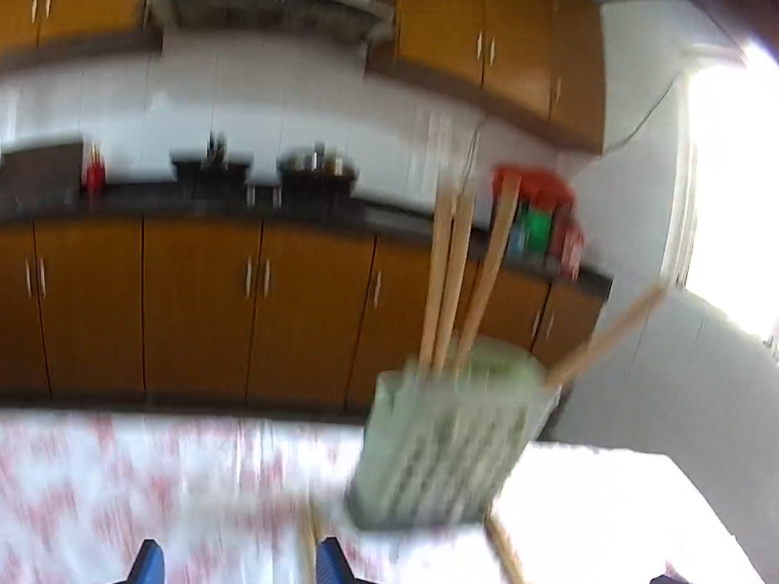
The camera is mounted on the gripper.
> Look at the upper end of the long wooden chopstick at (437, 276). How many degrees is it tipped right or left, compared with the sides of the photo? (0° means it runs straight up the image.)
7 deg right
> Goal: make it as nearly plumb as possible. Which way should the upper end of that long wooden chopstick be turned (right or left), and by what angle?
turn it 5 deg right
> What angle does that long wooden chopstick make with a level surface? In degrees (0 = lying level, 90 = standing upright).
59 deg
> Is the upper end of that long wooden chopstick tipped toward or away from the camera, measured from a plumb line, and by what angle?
30 deg toward the camera
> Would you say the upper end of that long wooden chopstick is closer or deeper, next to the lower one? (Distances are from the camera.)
closer
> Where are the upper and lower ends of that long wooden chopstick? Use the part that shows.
(446, 175) and (421, 376)
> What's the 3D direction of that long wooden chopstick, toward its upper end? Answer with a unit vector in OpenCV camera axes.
(0.05, -0.75, -0.65)
